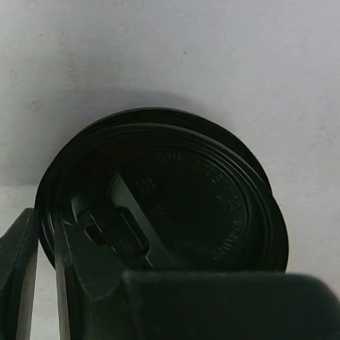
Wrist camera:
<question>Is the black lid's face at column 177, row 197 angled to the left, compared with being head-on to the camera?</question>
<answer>Nope</answer>
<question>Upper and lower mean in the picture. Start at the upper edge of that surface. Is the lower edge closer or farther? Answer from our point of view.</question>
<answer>Farther</answer>
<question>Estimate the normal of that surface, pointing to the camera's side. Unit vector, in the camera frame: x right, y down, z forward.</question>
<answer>[0.19, 0.26, -0.95]</answer>
